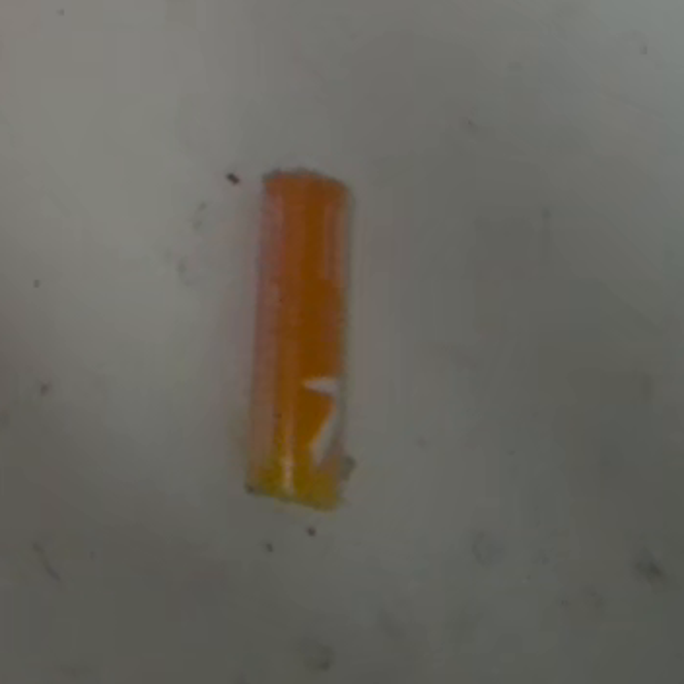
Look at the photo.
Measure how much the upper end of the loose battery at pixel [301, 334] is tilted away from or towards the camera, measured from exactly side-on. 5° away
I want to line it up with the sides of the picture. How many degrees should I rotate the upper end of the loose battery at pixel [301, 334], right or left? turn it 1° right
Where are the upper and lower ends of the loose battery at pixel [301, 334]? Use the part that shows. [299, 169] and [302, 507]
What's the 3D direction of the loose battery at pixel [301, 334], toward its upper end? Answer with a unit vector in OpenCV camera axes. [0.07, -0.99, 0.09]
